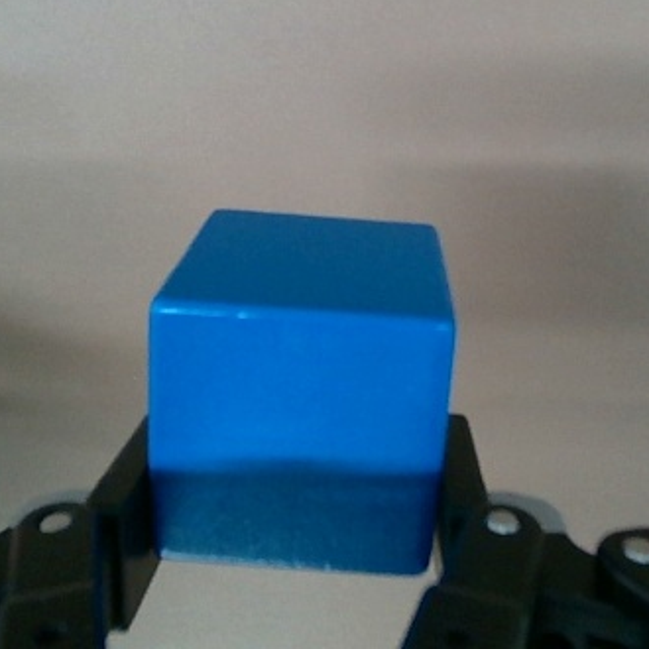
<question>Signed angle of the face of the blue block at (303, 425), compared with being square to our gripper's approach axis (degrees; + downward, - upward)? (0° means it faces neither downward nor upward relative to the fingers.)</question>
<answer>3</answer>
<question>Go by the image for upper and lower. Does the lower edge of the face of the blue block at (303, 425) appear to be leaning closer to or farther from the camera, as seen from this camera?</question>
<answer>farther</answer>
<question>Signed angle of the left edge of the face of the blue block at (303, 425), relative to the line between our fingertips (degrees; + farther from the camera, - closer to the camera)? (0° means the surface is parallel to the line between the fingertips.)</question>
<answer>4</answer>
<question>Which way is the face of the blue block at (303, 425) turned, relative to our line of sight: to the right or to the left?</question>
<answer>left</answer>
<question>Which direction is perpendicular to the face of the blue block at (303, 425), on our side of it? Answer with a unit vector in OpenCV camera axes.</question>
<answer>(-0.10, 0.34, -0.93)</answer>
